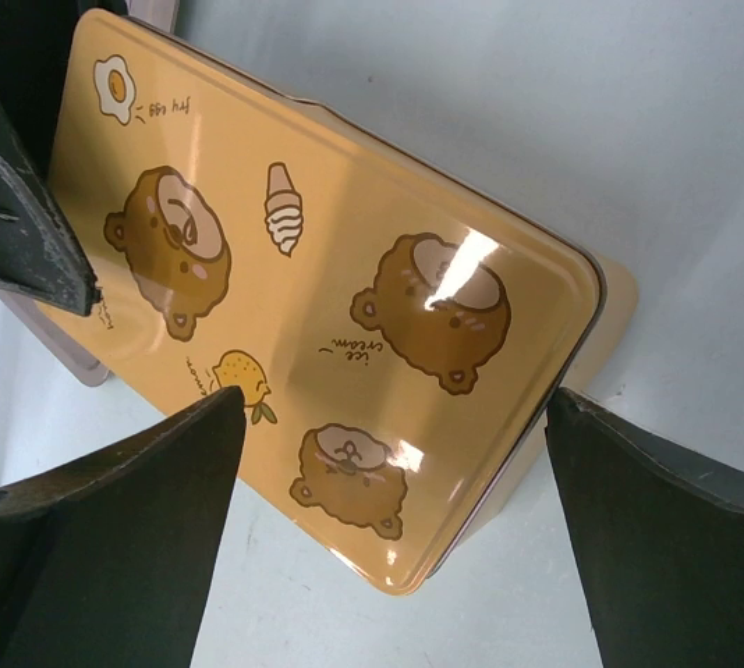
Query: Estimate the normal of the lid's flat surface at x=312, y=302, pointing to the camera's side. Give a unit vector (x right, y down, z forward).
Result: x=-0.49, y=0.22, z=-0.84
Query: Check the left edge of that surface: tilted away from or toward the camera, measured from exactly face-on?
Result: away
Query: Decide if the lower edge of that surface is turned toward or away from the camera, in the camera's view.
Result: away
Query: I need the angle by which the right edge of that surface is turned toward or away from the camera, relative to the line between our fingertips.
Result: 26 degrees toward
